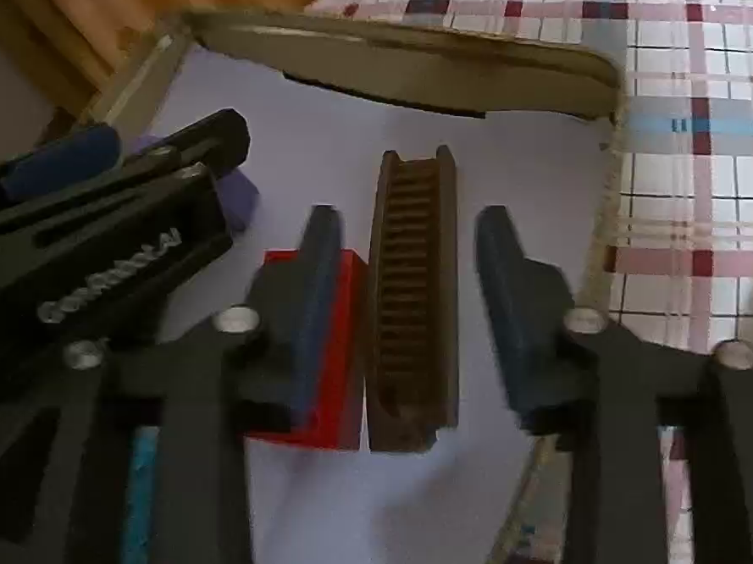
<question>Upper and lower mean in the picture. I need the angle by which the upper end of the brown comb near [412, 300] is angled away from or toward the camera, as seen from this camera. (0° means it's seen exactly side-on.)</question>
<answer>away by 15 deg</answer>
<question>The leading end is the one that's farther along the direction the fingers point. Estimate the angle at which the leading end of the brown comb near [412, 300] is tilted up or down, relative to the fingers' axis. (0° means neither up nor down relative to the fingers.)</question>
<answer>up by 38 deg</answer>
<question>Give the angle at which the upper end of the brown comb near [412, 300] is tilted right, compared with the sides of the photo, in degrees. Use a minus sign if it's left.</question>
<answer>1</answer>
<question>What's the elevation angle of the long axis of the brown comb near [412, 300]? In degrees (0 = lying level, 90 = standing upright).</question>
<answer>2 deg</answer>
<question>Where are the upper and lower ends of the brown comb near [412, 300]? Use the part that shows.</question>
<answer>[415, 145] and [408, 453]</answer>
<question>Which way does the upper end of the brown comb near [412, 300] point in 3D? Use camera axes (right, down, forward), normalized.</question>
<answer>(0.05, -0.96, 0.26)</answer>
